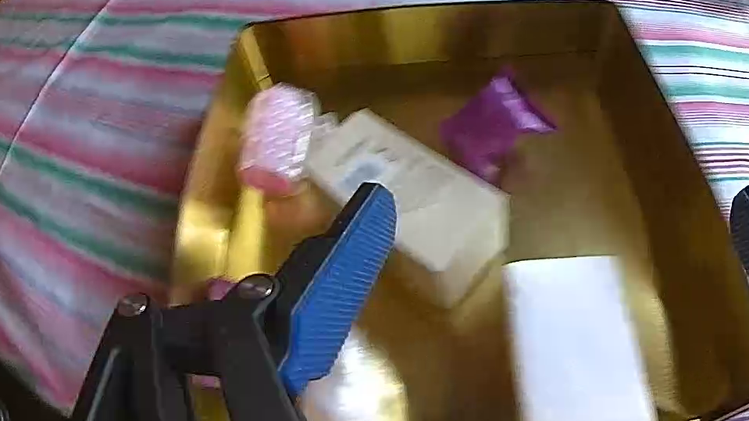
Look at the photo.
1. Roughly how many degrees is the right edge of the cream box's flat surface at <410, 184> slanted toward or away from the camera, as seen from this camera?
8° toward the camera.
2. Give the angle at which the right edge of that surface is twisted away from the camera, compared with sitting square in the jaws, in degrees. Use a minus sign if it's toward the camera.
6
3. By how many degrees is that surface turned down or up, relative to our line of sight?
34° up.
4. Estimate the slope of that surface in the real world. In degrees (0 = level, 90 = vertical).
2°.
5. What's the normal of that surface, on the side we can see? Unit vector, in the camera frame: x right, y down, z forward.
[-0.17, -0.51, -0.84]
